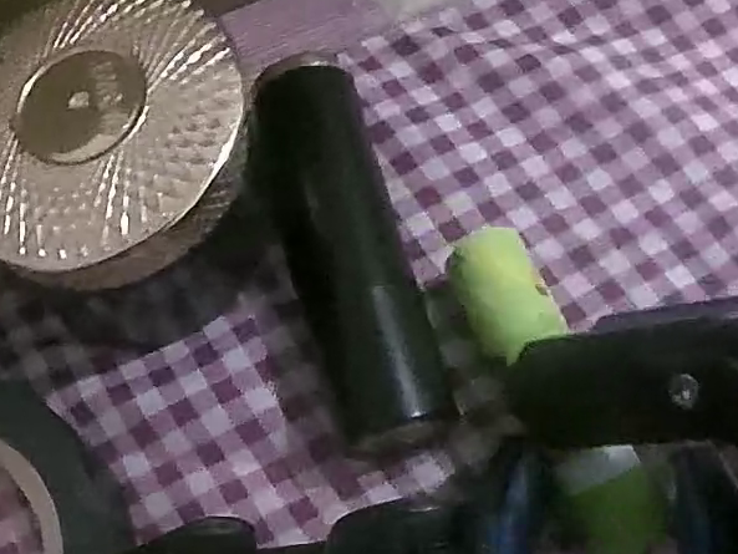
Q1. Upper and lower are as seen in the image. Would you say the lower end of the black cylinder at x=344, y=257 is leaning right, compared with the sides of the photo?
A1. yes

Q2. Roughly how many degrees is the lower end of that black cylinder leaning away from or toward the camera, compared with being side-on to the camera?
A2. toward by 24°

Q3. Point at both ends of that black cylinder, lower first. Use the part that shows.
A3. x=410, y=445 and x=286, y=68

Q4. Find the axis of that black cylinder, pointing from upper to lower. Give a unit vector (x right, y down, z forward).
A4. x=0.30, y=0.88, z=-0.36

